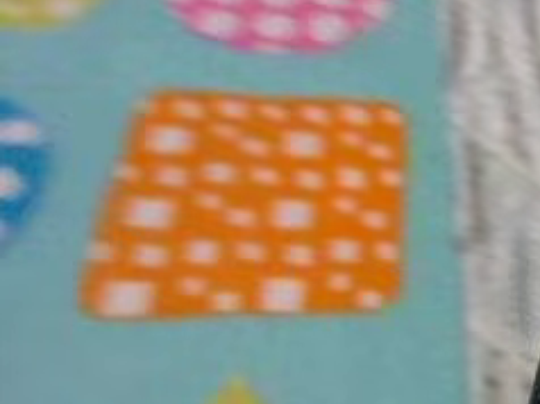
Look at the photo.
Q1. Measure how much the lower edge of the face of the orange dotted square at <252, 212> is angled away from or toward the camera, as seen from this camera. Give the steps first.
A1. Normal (right, down, forward): (0.01, -0.63, -0.78)
Result: toward by 38°

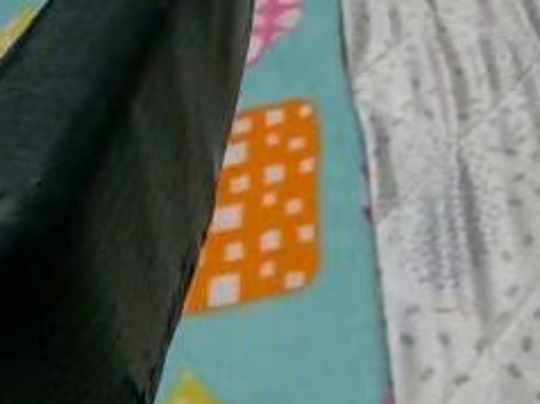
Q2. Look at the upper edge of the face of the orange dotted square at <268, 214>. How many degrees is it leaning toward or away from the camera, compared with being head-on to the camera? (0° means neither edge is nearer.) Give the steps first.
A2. Normal (right, down, forward): (-0.26, -0.61, -0.75)
Result: away by 39°

